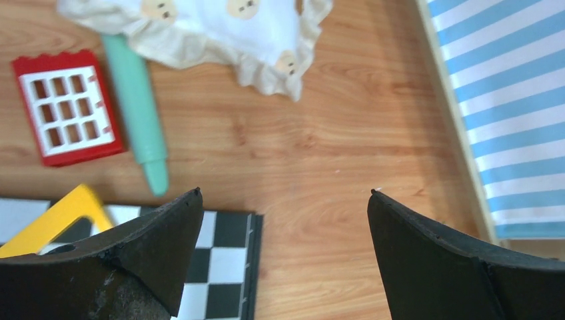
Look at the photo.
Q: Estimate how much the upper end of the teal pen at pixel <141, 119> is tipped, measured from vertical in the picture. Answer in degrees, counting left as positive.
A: 15
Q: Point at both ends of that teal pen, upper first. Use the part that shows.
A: <118, 33> and <162, 195>
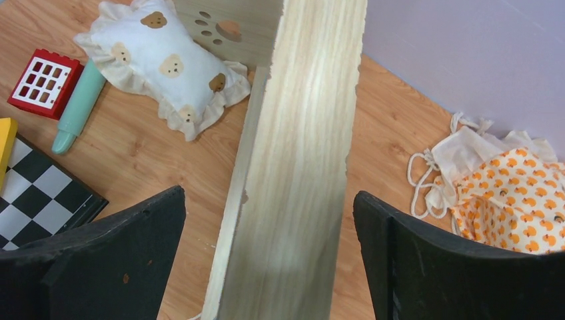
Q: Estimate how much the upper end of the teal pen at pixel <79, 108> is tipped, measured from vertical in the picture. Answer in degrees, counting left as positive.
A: -26
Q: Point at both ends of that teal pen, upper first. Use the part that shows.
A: <100, 64> and <57, 154>
